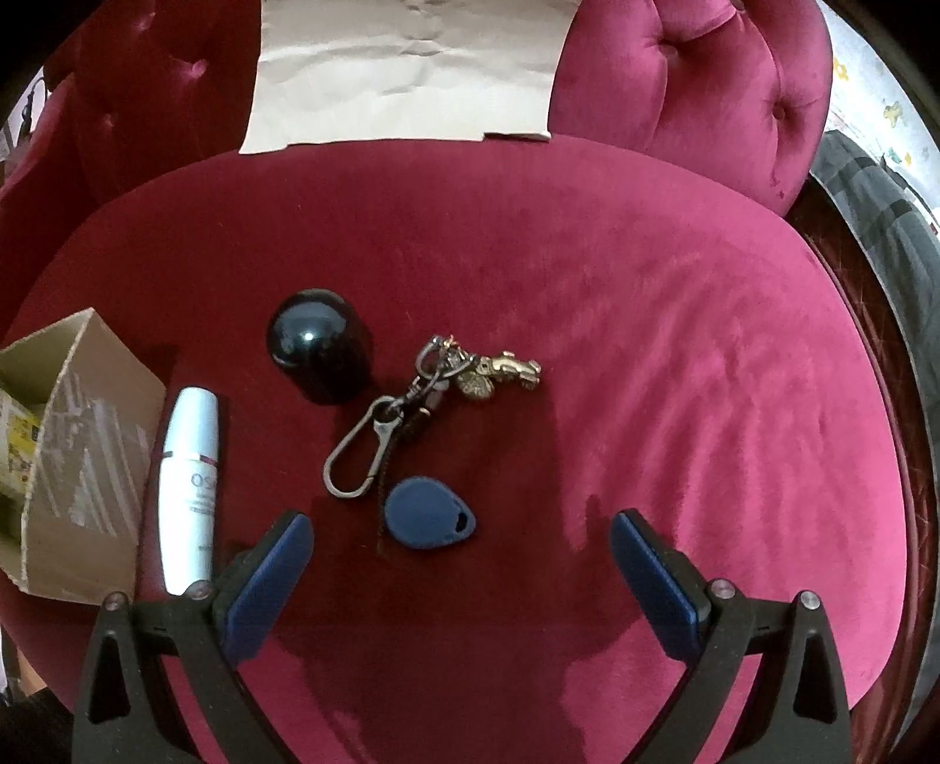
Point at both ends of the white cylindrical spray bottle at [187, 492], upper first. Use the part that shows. [200, 388] and [189, 596]
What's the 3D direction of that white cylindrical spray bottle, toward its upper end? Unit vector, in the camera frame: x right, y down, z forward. (-0.13, -0.88, 0.45)
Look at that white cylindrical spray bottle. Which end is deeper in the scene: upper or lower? The upper end
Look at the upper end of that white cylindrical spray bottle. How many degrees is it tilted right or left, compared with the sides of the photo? 3 degrees right
